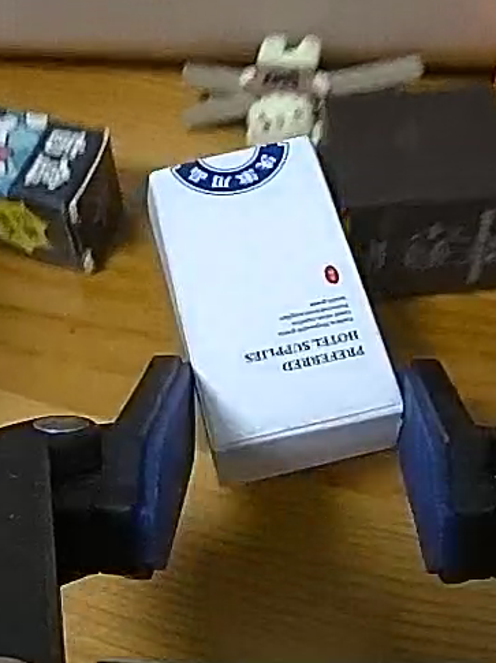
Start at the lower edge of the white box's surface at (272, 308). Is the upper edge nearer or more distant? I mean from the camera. more distant
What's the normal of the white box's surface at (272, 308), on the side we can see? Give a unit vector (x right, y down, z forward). [-0.08, -0.52, -0.85]
